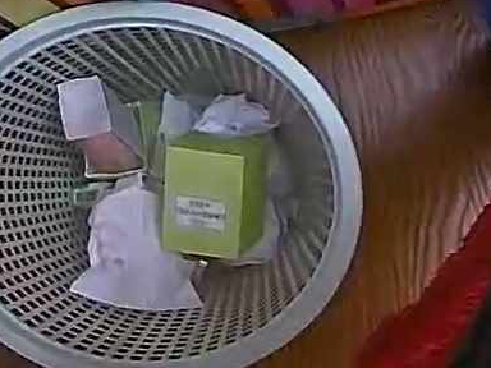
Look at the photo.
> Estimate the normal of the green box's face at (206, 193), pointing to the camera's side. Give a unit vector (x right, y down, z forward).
(-0.26, 0.30, -0.92)
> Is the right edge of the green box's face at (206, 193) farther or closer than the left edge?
Closer.
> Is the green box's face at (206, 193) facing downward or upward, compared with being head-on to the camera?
Down.
